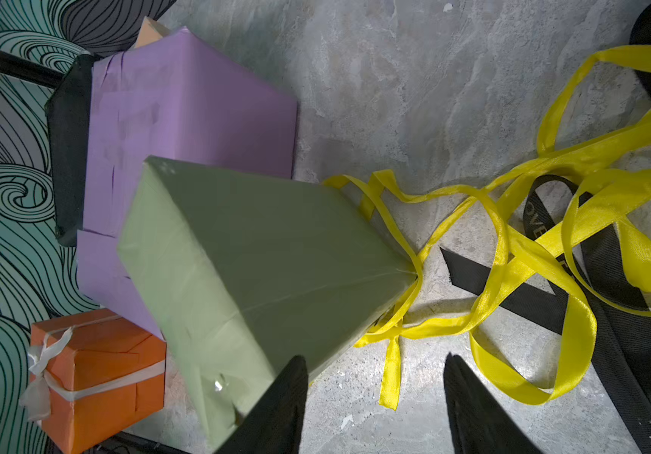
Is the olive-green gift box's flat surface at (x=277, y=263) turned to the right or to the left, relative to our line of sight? Right
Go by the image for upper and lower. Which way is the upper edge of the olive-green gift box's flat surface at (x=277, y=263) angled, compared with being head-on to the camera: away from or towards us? Away
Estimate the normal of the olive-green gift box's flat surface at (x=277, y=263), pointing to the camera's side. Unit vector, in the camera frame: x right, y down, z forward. x=0.52, y=-0.69, z=-0.50
